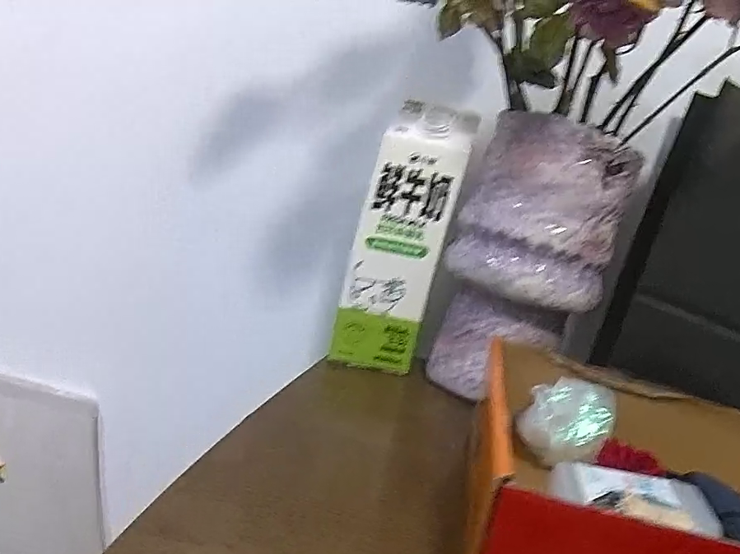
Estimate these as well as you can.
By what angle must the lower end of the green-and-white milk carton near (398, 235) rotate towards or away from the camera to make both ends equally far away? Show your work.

Ends: lower (369, 370); upper (436, 105)
Axis, upper to lower (right, down, forward): (-0.18, 0.97, 0.16)
Result: Turn it towards the camera by 5 degrees.

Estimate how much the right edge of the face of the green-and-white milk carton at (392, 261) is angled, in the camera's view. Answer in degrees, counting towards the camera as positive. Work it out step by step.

Normal (right, down, forward): (-0.10, 0.15, -0.98)
Result: 4

